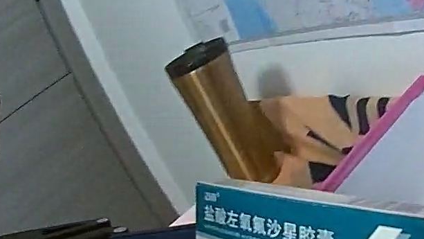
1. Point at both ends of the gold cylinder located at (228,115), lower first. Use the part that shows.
(268,183) and (190,47)
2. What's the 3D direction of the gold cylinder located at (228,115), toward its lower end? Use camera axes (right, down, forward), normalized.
(0.49, 0.78, 0.40)
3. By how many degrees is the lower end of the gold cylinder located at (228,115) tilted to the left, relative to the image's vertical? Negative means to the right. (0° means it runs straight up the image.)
-30
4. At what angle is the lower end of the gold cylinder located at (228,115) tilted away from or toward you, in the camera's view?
Away from me by 25 degrees.
